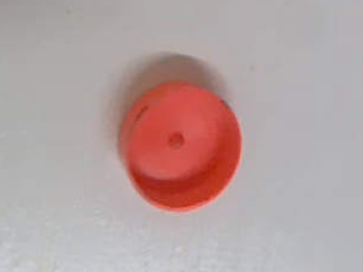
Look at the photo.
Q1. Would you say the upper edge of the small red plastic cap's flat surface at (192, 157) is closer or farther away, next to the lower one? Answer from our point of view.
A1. Closer

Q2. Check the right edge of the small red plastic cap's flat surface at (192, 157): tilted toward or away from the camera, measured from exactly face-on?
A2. Away

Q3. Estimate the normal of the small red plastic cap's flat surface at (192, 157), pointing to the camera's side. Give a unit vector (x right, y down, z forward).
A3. x=0.32, y=0.27, z=-0.91

